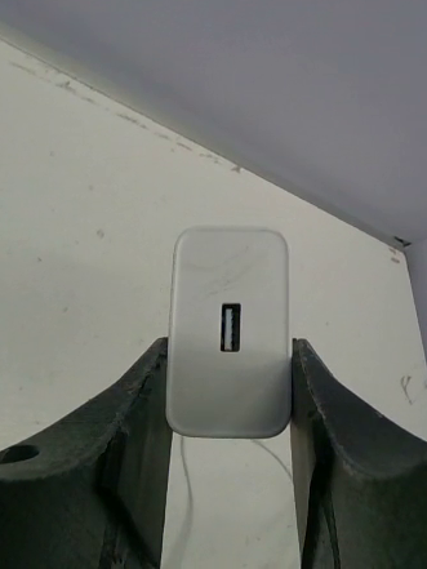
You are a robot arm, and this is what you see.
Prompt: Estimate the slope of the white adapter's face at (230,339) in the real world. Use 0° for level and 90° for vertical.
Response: 47 degrees.

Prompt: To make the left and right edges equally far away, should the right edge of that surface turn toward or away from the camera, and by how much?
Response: Turn it 1 degree away from the camera.

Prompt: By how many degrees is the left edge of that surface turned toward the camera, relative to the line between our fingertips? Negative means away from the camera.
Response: 2

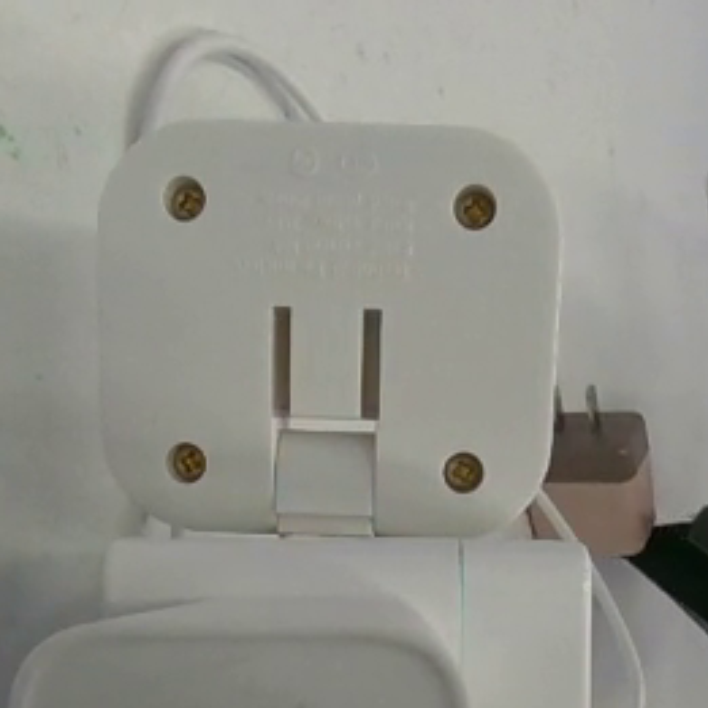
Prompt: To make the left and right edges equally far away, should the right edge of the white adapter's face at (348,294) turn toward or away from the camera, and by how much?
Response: Turn it 1 degree away from the camera.

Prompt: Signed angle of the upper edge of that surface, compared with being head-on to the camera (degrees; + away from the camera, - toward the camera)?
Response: 16

